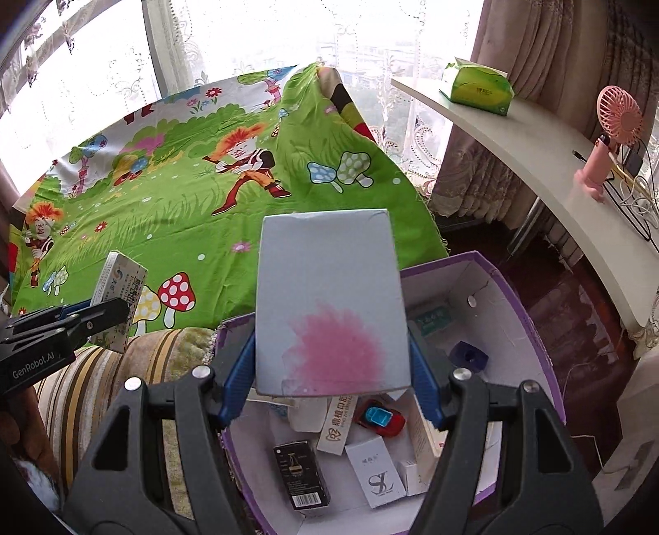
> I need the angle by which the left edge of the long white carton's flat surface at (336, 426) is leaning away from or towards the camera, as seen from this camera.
away by 2 deg
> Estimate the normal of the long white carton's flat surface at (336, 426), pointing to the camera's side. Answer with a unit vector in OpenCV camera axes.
[-0.07, -0.59, -0.80]
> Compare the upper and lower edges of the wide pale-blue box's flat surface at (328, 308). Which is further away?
upper
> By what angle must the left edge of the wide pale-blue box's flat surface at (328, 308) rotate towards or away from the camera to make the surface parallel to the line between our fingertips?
0 deg
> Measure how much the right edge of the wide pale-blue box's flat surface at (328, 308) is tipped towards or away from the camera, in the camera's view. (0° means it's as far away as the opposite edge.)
towards by 1 deg
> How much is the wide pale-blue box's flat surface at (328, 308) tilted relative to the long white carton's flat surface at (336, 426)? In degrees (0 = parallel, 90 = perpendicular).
15 deg
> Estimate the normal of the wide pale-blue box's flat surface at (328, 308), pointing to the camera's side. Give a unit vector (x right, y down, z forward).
[-0.02, -0.37, -0.93]
